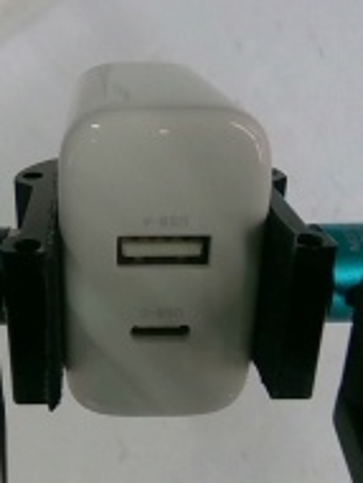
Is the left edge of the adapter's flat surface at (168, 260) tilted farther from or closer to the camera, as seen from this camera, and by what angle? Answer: 8° closer
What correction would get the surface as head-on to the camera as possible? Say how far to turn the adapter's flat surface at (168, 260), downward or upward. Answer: turn it 24° up
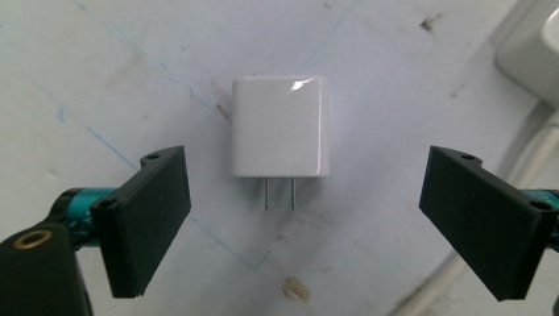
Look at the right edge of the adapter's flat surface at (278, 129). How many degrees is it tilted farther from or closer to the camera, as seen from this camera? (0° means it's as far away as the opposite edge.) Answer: 3° closer
